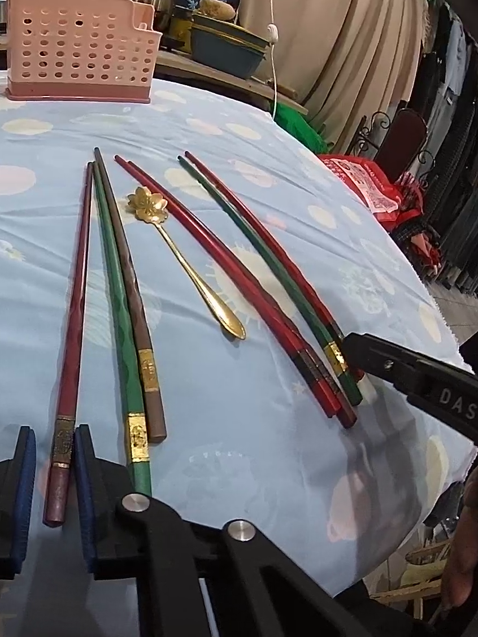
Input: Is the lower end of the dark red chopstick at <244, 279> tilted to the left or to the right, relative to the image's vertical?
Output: right
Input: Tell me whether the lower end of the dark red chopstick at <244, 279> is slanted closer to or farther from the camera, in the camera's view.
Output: closer
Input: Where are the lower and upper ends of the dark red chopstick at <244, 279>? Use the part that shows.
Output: <343, 425> and <117, 154>
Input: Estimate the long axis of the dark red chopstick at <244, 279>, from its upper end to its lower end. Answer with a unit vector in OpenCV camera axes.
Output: (0.59, 0.75, -0.29)
